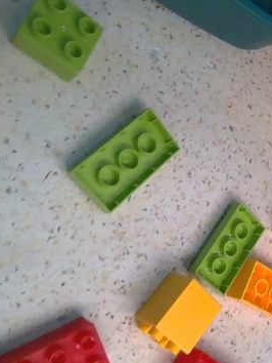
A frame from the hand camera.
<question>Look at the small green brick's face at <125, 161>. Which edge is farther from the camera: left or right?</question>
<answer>right</answer>
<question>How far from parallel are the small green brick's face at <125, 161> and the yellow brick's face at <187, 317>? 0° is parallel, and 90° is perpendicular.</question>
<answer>1 degree</answer>
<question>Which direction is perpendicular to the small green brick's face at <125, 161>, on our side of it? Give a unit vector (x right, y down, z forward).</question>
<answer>(0.39, -0.09, -0.92)</answer>
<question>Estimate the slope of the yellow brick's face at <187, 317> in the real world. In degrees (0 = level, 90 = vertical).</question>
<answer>1 degree</answer>
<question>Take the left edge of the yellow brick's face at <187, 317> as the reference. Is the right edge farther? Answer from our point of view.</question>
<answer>yes</answer>
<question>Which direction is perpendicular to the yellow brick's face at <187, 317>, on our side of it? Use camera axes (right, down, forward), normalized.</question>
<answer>(0.37, -0.08, -0.92)</answer>
